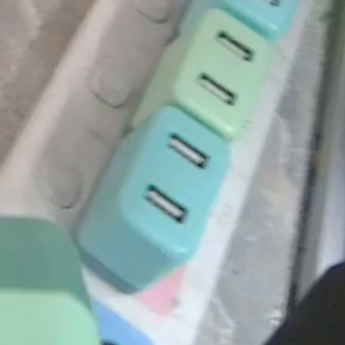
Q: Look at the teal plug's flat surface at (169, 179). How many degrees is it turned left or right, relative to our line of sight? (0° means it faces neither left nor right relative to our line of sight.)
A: right by 26 degrees
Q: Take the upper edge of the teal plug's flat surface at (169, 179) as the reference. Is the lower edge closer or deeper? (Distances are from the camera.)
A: closer
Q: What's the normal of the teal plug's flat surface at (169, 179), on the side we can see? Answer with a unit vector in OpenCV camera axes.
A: (0.42, -0.33, -0.84)
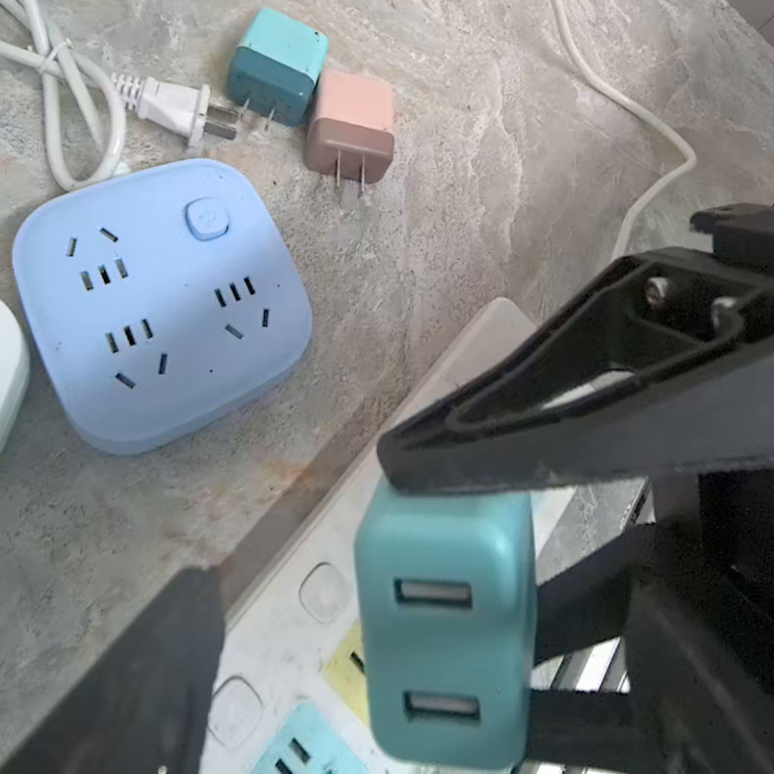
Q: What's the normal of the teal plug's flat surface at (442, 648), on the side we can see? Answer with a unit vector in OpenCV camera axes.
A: (-0.18, 0.39, -0.90)
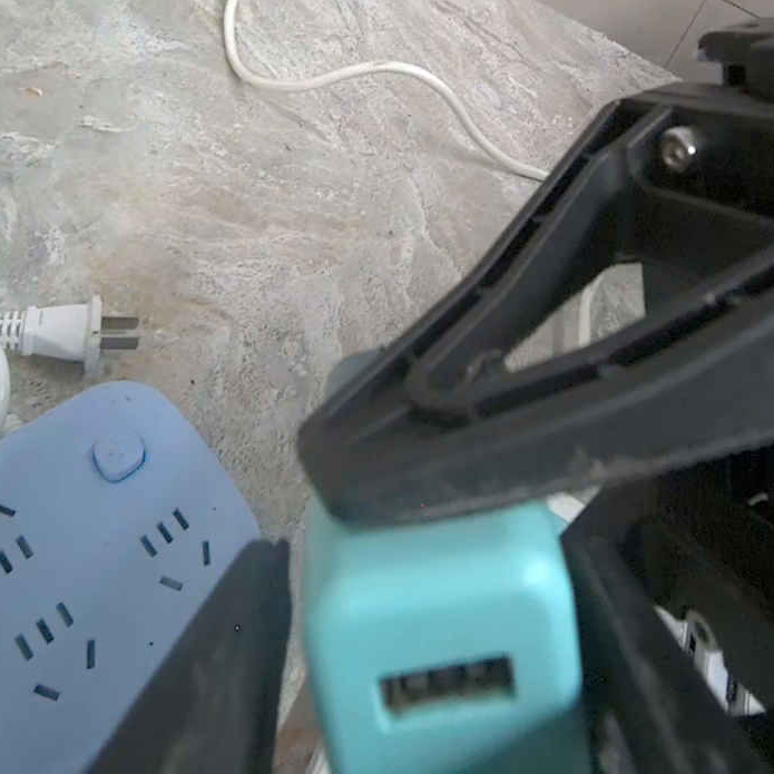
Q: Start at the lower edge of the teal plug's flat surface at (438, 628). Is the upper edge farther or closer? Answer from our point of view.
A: closer
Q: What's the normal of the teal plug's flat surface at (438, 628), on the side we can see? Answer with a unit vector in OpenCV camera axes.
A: (0.00, 0.47, -0.88)
